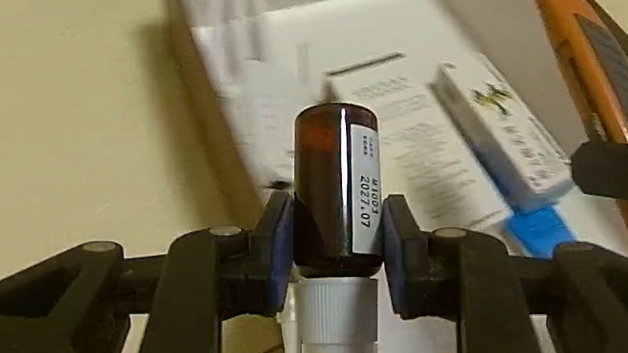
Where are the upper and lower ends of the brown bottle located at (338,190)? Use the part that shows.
(339,103) and (336,276)
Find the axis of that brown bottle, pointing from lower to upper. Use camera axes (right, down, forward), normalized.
x=0.03, y=-0.94, z=0.35
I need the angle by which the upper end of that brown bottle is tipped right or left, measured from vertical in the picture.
1° right.
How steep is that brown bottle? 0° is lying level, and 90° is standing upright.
10°.
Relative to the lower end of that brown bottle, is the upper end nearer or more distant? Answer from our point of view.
More distant.
